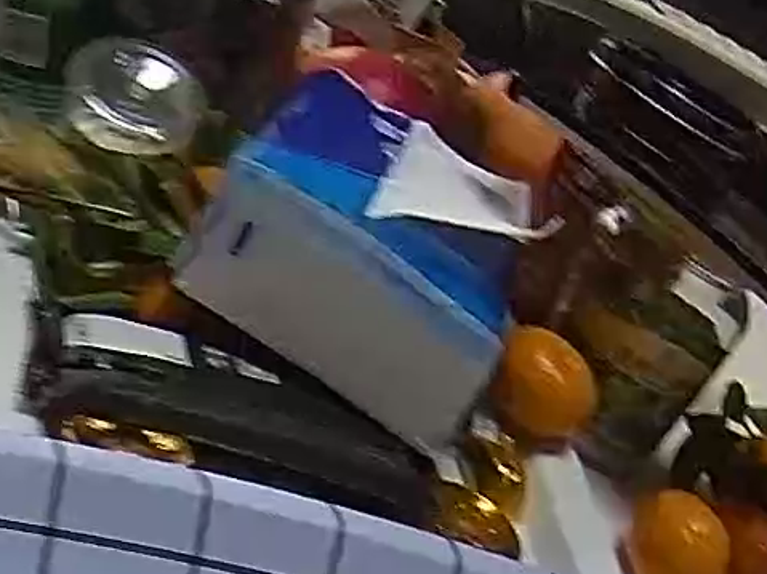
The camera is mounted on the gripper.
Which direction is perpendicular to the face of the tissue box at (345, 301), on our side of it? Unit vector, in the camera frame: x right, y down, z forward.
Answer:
x=-0.14, y=0.33, z=-0.93
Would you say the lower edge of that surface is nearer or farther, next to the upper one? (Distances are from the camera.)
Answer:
farther
